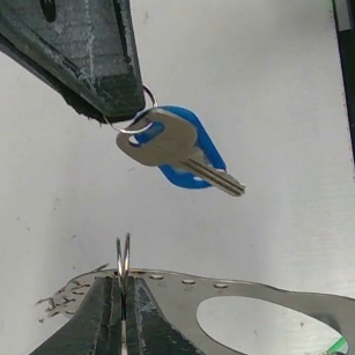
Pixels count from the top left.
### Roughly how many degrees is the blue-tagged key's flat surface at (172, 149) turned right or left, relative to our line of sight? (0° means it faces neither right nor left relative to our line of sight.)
2 degrees left

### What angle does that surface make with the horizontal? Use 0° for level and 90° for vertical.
79 degrees

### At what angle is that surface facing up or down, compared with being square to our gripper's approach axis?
3 degrees down

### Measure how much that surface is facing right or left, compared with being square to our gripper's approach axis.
4 degrees left

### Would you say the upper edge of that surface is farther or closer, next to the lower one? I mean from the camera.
Closer

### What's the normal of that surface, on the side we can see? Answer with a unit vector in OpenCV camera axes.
(-0.02, 0.74, -0.67)

